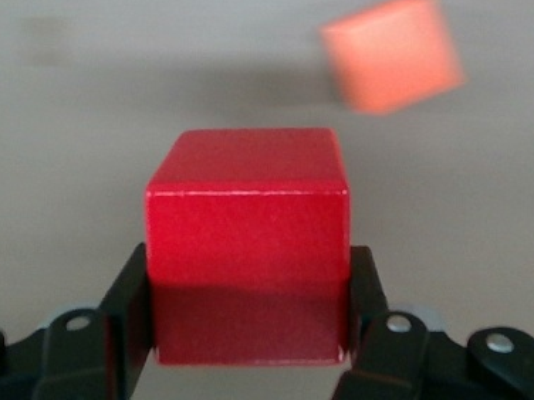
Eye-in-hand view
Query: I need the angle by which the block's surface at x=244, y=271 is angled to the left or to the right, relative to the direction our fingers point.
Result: 1° right
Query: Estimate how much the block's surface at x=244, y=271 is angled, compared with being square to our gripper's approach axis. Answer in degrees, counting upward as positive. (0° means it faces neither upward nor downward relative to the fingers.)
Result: -2
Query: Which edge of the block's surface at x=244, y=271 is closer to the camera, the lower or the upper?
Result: upper
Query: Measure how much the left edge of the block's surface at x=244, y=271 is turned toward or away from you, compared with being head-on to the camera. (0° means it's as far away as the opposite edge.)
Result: 3° away
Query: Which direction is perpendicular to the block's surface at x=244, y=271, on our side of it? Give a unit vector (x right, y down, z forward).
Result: x=-0.01, y=0.35, z=-0.94
